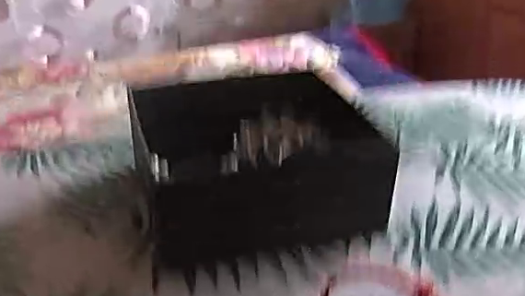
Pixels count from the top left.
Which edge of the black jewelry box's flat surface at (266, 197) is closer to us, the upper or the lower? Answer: Upper
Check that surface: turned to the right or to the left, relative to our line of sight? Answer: Right
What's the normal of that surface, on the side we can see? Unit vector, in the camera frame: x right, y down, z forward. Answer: x=0.29, y=0.45, z=-0.84
